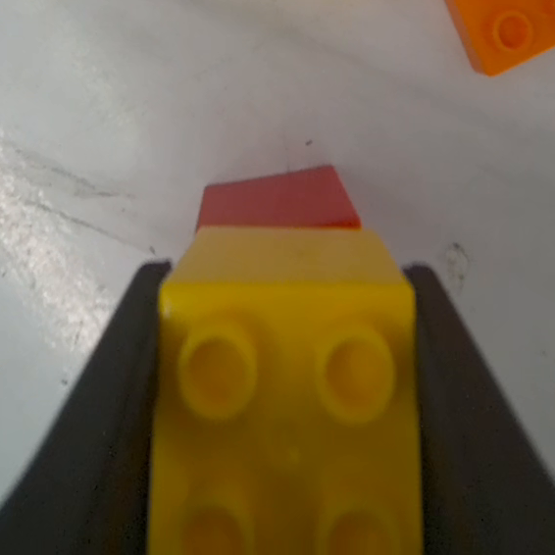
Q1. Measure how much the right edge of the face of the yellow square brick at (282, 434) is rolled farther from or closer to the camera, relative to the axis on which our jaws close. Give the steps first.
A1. Normal (right, down, forward): [0.01, 0.26, -0.97]
Line between the fingertips: [1.00, 0.01, -0.01]
Result: farther by 2 deg

